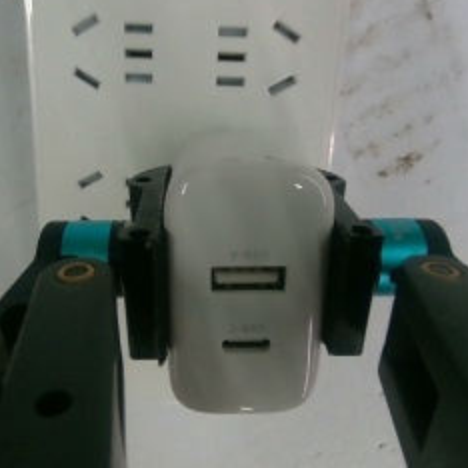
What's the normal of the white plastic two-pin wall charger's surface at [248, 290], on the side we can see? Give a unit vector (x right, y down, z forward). [0.07, 0.34, -0.94]
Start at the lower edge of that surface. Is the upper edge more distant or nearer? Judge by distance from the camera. Nearer
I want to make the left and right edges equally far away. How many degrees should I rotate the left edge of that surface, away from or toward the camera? Turn it 6° away from the camera
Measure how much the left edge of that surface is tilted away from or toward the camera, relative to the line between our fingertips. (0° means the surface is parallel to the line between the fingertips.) 1° away from the camera
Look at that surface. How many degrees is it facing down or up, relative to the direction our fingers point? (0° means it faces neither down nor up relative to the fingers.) 1° down
